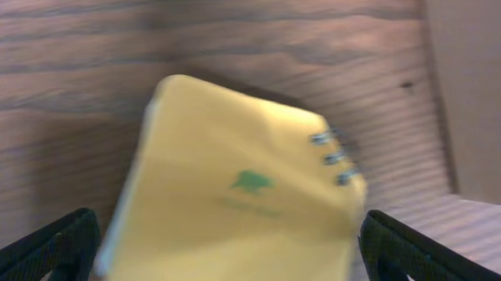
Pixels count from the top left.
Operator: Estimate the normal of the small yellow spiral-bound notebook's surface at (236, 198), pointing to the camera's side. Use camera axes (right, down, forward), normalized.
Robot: [0.13, -0.08, -0.99]
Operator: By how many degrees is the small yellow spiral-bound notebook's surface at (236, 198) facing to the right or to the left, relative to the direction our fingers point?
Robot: 3° right
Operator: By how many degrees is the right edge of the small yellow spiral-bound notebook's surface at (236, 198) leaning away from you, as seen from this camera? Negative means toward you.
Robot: 5
